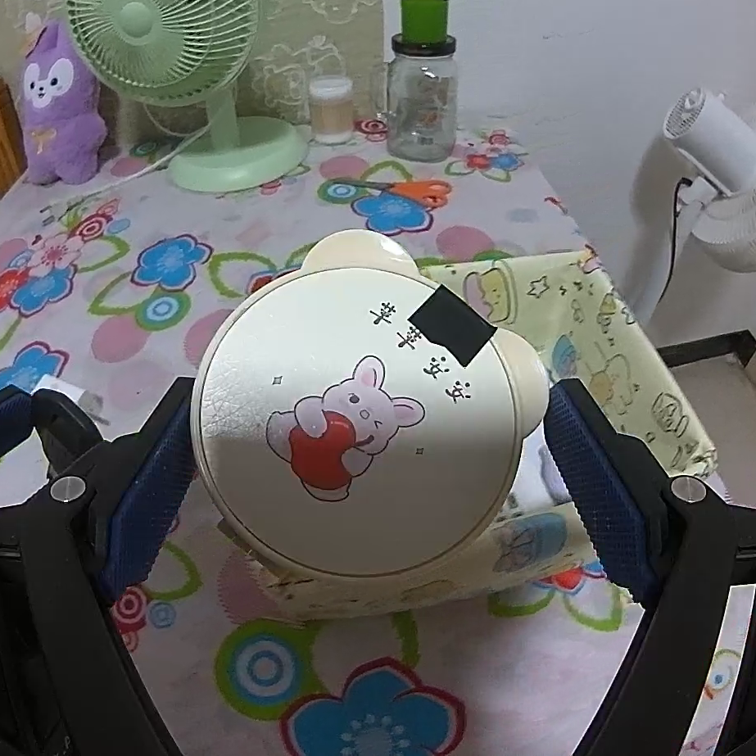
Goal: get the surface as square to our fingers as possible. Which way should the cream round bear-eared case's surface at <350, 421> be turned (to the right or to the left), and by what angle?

Turn it left by 9°

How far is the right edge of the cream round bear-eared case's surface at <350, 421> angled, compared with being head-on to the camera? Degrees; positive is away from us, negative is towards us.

4

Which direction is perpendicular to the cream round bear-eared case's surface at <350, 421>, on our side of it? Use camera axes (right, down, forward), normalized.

x=0.12, y=-0.22, z=-0.97

